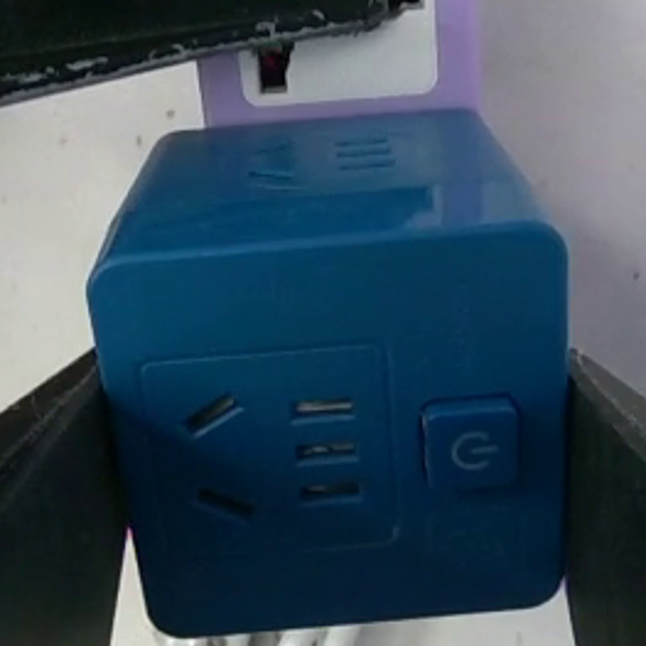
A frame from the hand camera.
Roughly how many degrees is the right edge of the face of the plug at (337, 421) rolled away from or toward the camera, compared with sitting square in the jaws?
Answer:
1° away
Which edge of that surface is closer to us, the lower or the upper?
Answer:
upper
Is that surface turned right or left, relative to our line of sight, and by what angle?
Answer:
1° right
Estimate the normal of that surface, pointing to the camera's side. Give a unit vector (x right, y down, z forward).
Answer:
x=-0.01, y=0.42, z=-0.91
